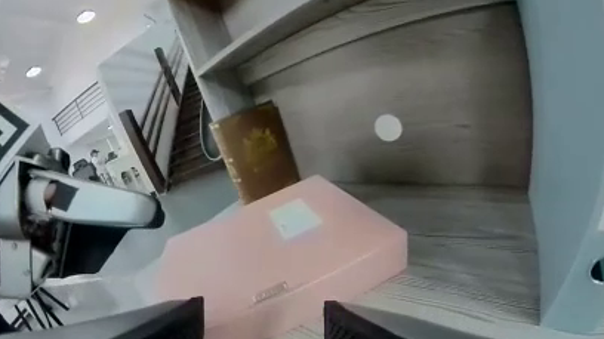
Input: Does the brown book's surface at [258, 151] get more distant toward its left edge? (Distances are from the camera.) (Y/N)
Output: N
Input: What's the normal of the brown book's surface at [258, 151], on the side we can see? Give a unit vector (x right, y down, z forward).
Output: x=0.70, y=0.05, z=-0.71
